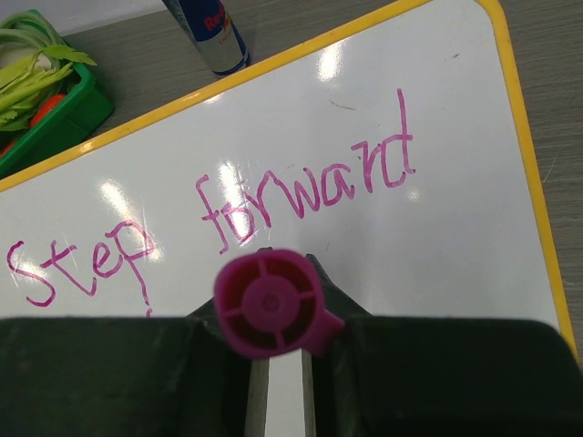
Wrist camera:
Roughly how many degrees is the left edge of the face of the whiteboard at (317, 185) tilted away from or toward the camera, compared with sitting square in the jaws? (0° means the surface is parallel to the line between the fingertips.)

5° away

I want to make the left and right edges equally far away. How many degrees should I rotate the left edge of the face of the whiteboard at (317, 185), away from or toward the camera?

Turn it 2° toward the camera

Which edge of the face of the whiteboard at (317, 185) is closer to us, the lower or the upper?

Upper

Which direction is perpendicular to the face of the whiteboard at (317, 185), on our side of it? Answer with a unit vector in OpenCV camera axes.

[-0.10, 0.32, -0.94]

